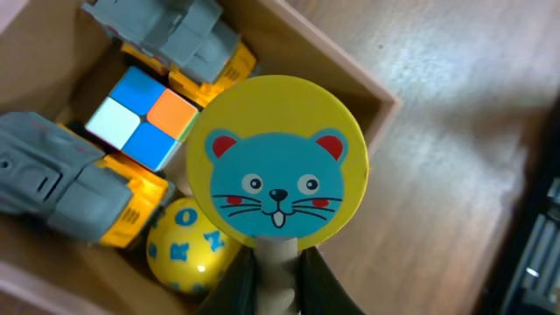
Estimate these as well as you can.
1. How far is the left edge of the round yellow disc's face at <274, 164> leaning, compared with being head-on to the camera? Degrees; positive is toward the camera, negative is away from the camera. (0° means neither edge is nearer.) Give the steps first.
Normal (right, down, forward): x=-0.08, y=0.10, z=-0.99
Result: -6
